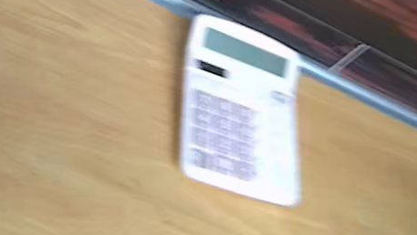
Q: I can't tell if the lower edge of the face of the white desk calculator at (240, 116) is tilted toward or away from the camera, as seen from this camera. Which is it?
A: Toward.
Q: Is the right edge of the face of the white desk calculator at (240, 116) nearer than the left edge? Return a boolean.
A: False
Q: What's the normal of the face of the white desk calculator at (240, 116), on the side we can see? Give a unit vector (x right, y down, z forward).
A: x=0.52, y=-0.39, z=-0.76
